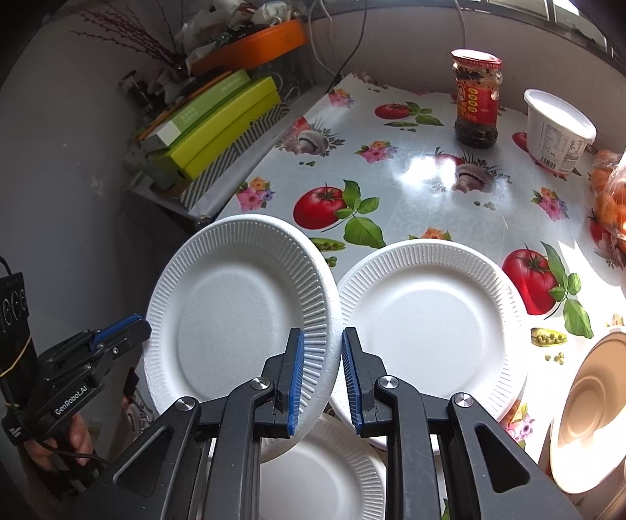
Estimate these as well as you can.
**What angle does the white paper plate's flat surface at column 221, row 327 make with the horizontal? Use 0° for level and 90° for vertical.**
10 degrees

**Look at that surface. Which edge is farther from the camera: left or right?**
the left edge

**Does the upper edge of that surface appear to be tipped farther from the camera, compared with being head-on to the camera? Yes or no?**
yes

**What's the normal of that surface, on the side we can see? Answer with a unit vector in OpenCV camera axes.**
x=-0.32, y=-0.35, z=-0.88

